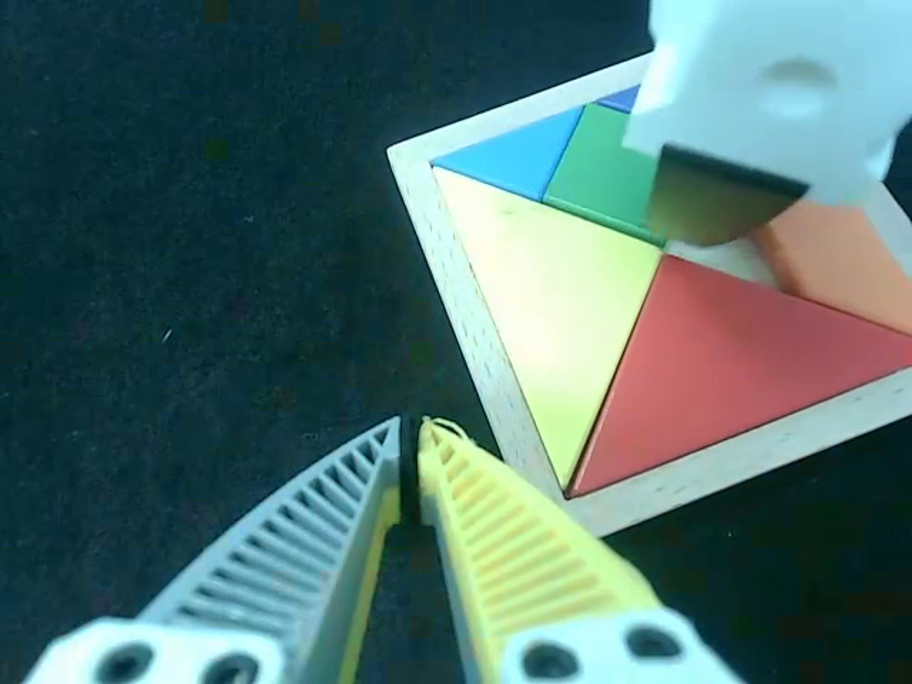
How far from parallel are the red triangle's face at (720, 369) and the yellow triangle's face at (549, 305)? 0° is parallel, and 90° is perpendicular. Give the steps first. Normal (right, down, forward): x=-0.06, y=-0.34, z=-0.94
Other normal: x=-0.06, y=-0.34, z=-0.94
Result: 0°
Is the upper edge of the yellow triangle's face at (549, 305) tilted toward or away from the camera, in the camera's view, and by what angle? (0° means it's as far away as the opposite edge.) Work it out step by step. Normal (right, down, forward): x=-0.06, y=-0.34, z=-0.94
Result: 23° away
